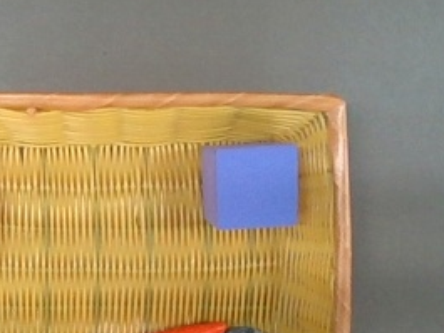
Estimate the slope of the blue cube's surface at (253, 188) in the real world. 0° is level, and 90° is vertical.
0 degrees.
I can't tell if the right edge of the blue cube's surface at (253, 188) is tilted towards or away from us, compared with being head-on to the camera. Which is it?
Away from us.
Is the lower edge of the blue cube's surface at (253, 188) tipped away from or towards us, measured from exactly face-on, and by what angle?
4 degrees away from us.
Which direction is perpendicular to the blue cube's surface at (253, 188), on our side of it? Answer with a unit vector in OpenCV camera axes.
(0.20, 0.04, -0.98)
